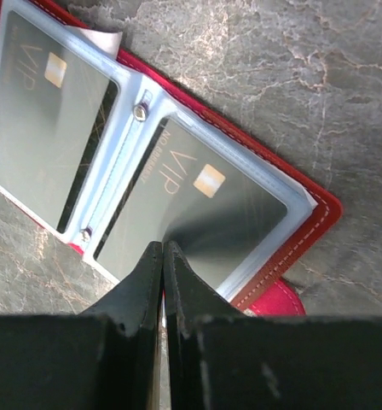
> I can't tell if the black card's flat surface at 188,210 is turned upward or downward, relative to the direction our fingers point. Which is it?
up
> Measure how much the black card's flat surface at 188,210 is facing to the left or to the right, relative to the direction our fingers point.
29 deg left
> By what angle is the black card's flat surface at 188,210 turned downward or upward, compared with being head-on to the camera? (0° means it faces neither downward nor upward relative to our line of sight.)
25 deg down
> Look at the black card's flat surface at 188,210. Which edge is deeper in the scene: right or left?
left
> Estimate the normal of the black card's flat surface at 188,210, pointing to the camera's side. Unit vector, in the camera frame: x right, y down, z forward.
x=-0.40, y=0.38, z=-0.83
